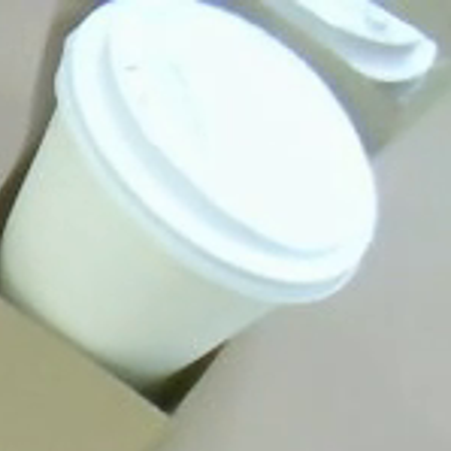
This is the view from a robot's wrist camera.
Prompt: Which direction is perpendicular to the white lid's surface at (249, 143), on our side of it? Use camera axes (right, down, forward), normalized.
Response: (0.52, -0.47, -0.71)

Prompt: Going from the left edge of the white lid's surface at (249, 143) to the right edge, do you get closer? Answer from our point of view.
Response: No

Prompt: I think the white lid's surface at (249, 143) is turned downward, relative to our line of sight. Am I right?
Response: No

